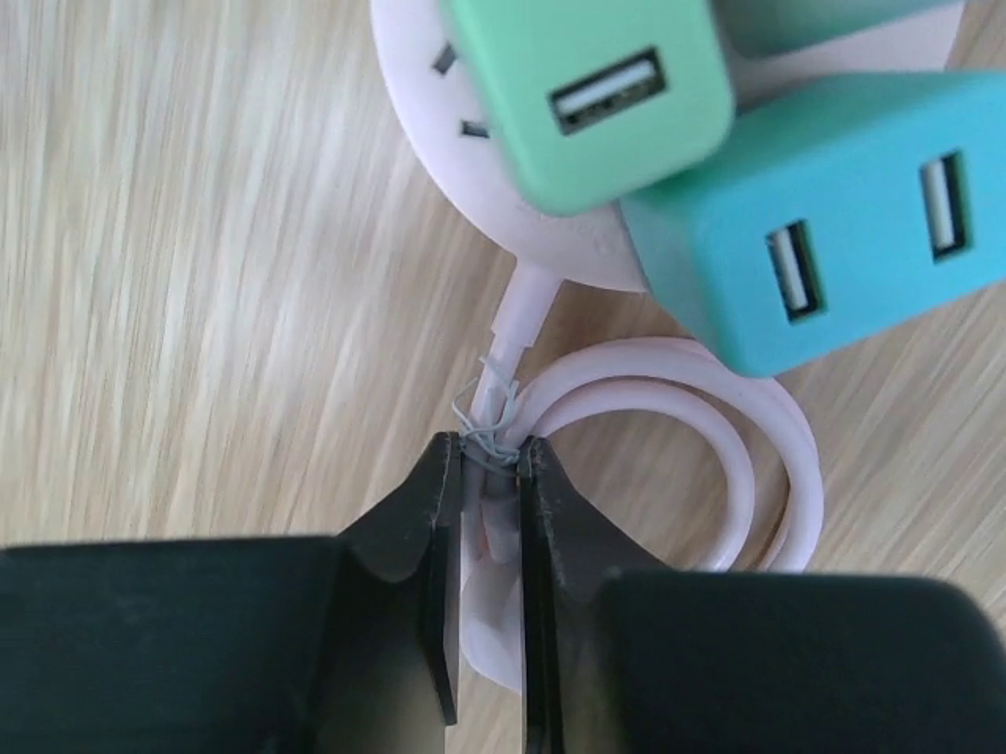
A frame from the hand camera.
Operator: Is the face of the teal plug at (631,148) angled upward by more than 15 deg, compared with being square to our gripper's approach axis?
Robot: yes
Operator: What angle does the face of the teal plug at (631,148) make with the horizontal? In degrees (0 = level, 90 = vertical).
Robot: 7 deg
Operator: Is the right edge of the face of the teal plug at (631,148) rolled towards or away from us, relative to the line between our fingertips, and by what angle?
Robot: 6 deg away from us
